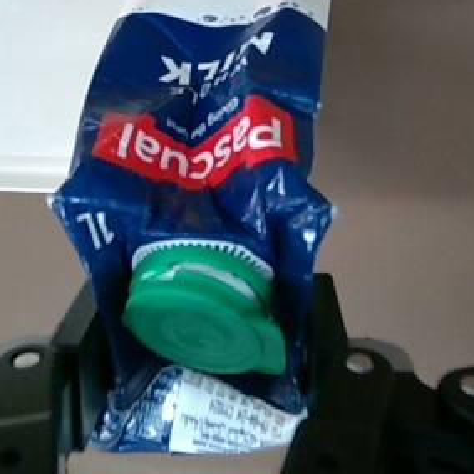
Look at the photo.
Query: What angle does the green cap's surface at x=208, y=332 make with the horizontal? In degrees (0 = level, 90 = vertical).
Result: 12°
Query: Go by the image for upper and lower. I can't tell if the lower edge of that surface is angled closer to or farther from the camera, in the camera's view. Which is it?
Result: Farther
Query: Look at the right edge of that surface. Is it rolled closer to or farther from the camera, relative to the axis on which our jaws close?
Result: Closer
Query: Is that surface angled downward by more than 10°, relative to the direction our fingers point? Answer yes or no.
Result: Yes
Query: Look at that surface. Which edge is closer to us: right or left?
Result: Right
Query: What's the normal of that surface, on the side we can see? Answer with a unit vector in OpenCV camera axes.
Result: (-0.17, 0.75, -0.64)
